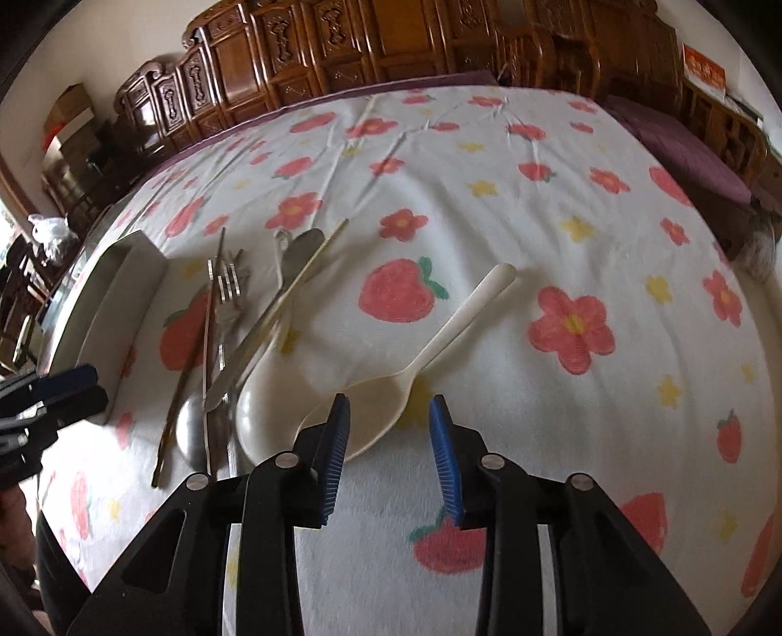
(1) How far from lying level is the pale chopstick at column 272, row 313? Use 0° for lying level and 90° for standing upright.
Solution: 0°
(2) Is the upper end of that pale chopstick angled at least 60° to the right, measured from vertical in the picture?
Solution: Nope
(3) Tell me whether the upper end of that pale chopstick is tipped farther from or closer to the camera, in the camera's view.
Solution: Farther
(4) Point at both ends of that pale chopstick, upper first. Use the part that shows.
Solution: column 347, row 220 and column 207, row 413
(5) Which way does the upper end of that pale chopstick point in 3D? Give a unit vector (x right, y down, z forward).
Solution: [0.48, -0.79, 0.39]
